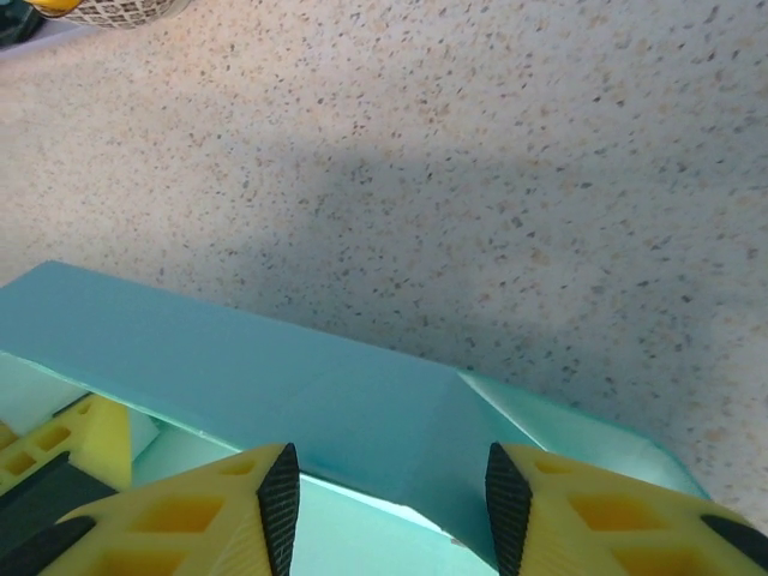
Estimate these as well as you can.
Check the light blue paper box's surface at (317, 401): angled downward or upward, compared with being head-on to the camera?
upward
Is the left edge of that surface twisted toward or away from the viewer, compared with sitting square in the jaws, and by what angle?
away from the viewer by 4 deg
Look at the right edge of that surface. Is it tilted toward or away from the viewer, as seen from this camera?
toward the viewer
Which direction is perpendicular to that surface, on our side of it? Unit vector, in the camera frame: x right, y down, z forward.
[-0.09, -0.77, -0.63]
